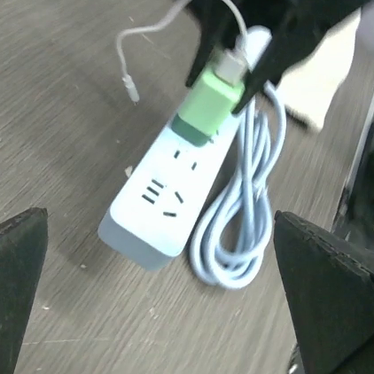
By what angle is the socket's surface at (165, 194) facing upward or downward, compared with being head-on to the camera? upward by 33 deg
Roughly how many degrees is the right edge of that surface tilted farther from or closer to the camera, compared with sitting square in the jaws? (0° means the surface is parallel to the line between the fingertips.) farther from the camera by 24 deg
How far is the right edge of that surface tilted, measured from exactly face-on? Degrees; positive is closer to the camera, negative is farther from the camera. -27
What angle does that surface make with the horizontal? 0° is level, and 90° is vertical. 8 deg
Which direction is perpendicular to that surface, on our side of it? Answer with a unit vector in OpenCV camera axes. [0.44, -0.51, -0.74]
